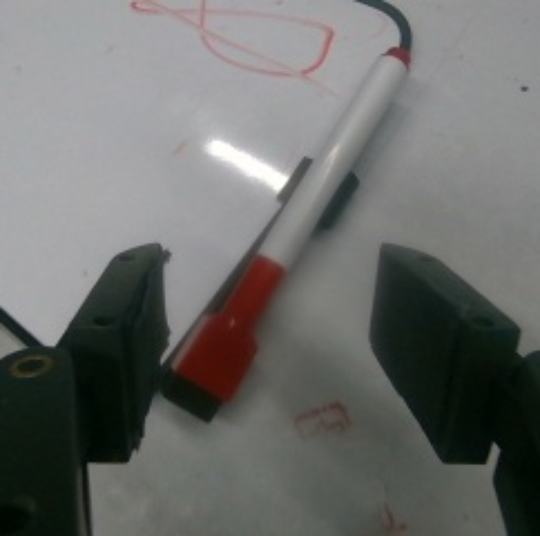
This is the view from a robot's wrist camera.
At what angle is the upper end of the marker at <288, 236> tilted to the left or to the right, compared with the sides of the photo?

32° right.

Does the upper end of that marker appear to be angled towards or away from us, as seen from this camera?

Away.

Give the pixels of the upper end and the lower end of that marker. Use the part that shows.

<403, 49> and <182, 407>

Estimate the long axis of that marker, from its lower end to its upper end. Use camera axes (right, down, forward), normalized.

(0.51, -0.83, 0.25)

